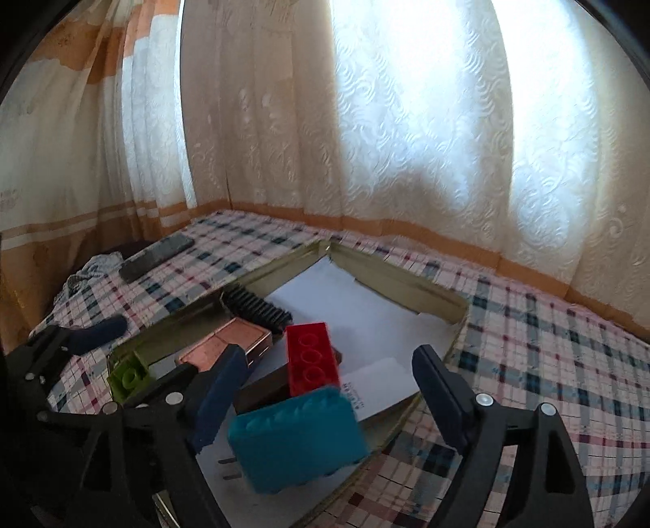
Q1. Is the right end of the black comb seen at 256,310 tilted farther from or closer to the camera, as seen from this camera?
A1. closer to the camera

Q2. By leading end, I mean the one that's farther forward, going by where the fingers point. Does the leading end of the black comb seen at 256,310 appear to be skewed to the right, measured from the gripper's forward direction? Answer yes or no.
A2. no

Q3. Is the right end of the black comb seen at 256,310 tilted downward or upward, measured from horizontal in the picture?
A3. downward

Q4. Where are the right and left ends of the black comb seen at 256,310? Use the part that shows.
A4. 290,328 and 222,292

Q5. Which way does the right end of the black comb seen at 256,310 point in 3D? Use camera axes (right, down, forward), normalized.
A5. (0.89, 0.36, -0.28)

